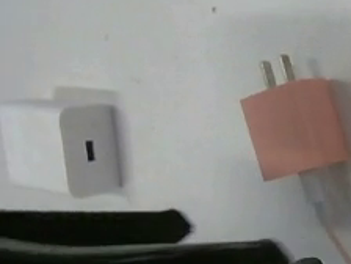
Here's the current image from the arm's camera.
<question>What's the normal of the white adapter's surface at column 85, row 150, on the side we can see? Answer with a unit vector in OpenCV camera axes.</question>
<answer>x=0.57, y=0.07, z=-0.82</answer>
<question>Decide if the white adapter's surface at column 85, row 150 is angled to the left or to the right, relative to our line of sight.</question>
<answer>right</answer>
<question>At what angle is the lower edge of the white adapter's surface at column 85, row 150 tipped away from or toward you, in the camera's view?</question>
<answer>away by 5°</answer>
